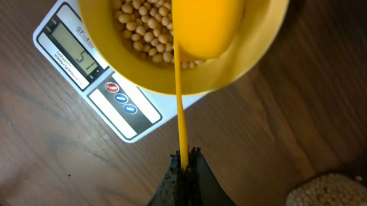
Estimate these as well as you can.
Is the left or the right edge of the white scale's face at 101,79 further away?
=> Left.
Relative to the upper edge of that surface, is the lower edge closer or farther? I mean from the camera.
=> Farther.
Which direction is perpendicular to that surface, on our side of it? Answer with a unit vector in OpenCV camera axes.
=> (-0.14, 0.37, -0.92)
